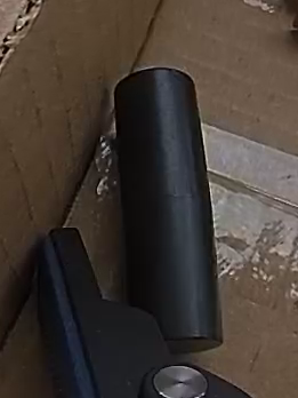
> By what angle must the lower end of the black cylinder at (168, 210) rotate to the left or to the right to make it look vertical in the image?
turn it to the left by 6°
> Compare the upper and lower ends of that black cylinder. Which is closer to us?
the lower end
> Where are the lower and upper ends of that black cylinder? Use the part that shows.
(181, 354) and (151, 67)
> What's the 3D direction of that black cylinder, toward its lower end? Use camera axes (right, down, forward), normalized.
(0.10, 0.95, -0.29)
